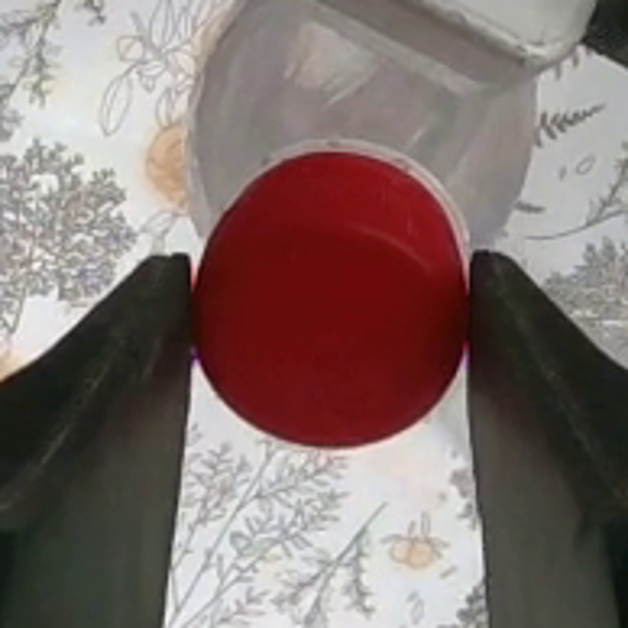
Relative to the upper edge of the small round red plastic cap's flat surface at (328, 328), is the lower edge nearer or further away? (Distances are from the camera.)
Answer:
Further away
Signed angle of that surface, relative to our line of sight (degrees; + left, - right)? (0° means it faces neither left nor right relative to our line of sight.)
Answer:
3
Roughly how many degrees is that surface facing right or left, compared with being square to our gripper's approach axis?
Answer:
Left by 2°
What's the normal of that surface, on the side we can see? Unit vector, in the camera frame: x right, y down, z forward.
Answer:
[-0.05, 0.41, -0.91]
